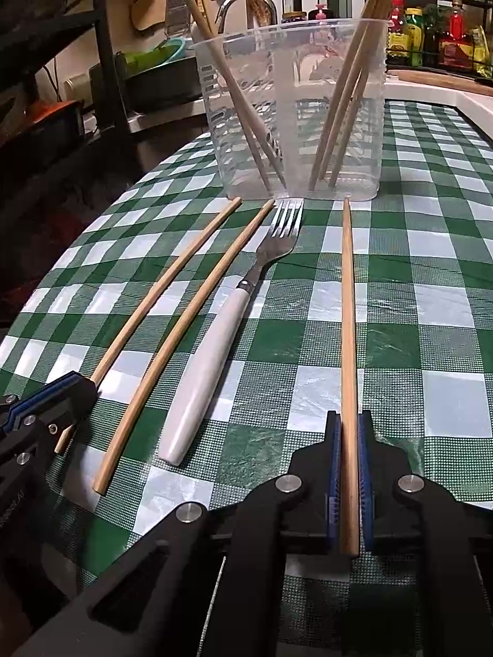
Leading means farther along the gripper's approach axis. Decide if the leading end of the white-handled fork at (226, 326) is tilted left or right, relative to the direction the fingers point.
right
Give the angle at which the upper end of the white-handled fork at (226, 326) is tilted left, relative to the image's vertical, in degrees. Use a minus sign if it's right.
-28
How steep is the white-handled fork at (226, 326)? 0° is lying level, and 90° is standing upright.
4°
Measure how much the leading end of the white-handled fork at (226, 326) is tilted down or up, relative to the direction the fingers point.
up by 34°
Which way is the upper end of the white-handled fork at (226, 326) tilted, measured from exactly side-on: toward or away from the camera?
away from the camera
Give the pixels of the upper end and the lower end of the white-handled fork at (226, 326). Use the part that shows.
(302, 199) and (164, 460)
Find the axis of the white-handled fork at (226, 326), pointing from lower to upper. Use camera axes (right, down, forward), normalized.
(0.35, -0.72, 0.60)
